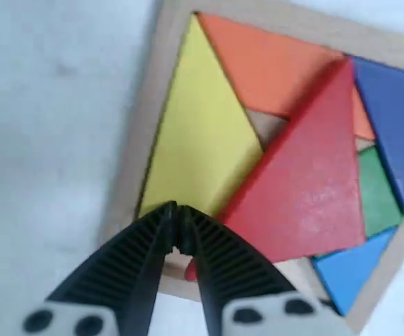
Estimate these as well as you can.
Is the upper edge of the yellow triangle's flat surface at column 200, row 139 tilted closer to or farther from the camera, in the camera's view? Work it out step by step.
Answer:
Normal (right, down, forward): x=-0.04, y=0.36, z=-0.93
Result: Closer
